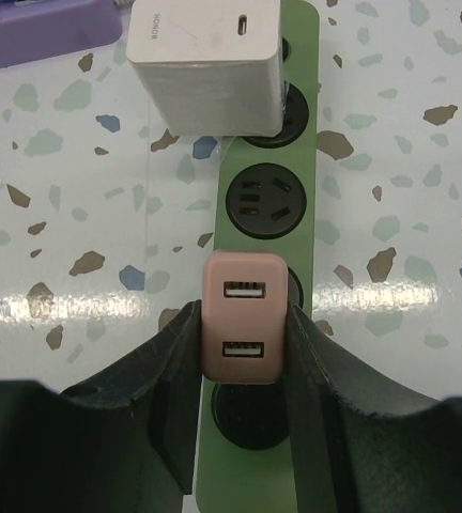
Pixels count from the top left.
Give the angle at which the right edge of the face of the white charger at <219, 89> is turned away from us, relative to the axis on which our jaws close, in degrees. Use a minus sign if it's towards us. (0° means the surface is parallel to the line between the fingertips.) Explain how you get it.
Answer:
Normal (right, down, forward): (-0.05, 0.97, -0.23)
Line between the fingertips: (1.00, 0.00, -0.04)
Result: -2
